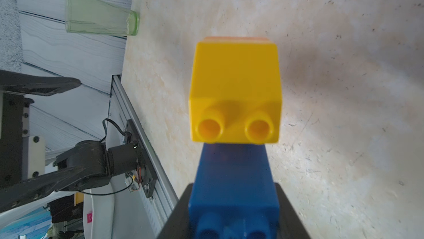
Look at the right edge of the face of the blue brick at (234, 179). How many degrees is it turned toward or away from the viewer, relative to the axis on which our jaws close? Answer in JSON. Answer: {"direction": "away", "degrees": 1}
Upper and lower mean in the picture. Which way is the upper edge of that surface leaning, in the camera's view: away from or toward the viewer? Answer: away
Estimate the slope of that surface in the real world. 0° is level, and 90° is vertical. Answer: 79 deg
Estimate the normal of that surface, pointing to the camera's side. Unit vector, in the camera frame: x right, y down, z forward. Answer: x=-0.02, y=-0.86, z=-0.51
